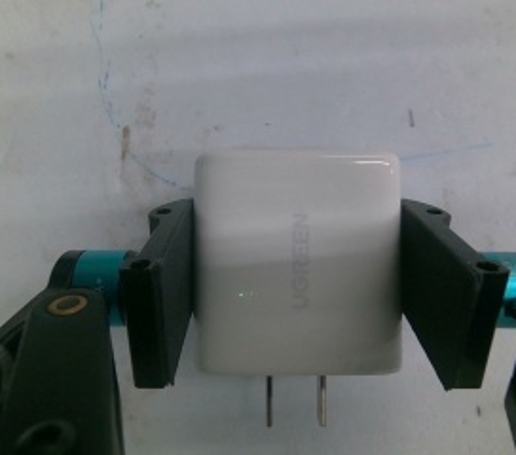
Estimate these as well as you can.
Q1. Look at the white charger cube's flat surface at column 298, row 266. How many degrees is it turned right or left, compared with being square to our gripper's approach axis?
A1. 2 deg left

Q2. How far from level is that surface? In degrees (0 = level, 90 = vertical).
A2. 6 deg

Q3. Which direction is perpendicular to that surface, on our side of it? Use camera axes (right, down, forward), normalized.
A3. x=-0.03, y=-0.01, z=-1.00

